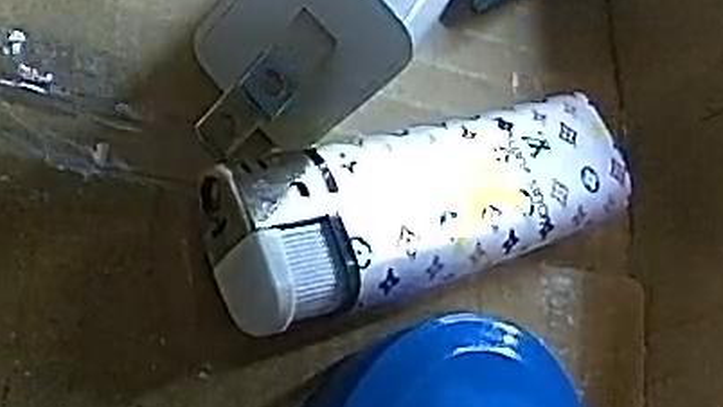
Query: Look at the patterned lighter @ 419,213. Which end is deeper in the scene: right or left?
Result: Right
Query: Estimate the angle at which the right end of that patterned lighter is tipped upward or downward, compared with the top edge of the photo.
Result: Up by 17 degrees
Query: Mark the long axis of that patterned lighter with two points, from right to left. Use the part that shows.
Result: 623,142 and 209,271
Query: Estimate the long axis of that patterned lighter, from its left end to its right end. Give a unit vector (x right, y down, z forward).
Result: [0.74, -0.17, 0.65]
